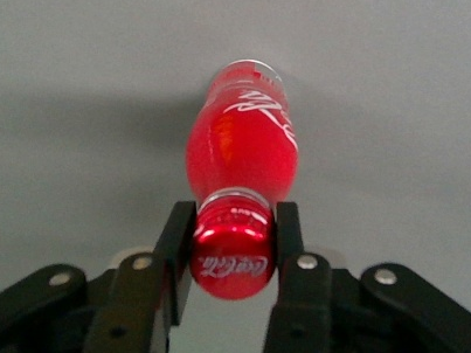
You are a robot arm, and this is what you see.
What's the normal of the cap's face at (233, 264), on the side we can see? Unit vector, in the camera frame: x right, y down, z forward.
x=-0.02, y=0.40, z=-0.92
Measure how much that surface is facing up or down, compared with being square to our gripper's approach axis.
3° down.
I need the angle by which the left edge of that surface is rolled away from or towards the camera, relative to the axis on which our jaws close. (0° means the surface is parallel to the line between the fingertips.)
2° towards the camera.
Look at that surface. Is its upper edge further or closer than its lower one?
Closer.
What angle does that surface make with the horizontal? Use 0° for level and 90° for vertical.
2°.
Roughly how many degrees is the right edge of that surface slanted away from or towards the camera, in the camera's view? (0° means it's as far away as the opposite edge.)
2° towards the camera.
